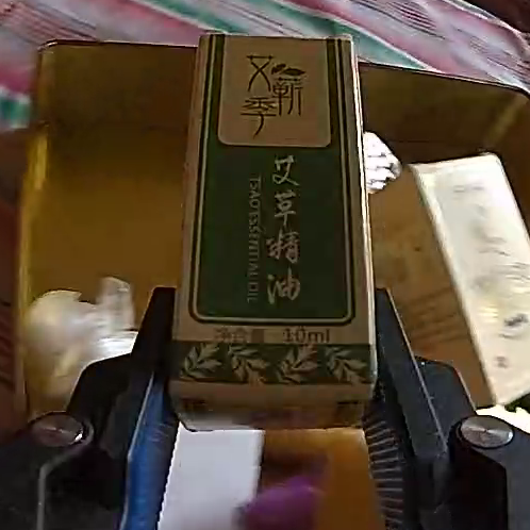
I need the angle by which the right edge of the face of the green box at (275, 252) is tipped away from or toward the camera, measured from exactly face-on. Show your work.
Normal (right, down, forward): (0.02, -0.32, -0.95)
Result: Away by 2 deg

